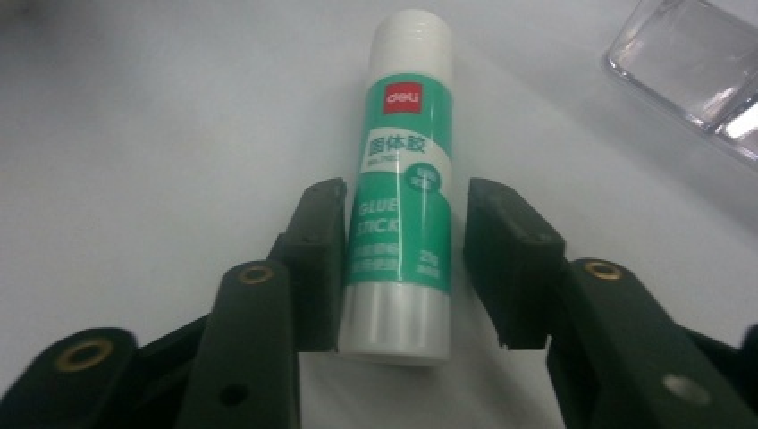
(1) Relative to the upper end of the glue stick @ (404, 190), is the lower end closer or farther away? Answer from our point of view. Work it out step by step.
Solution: Ends: lower (397, 363); upper (410, 9)
Axis, upper to lower (right, down, forward): [-0.06, 0.93, -0.37]
Result: closer
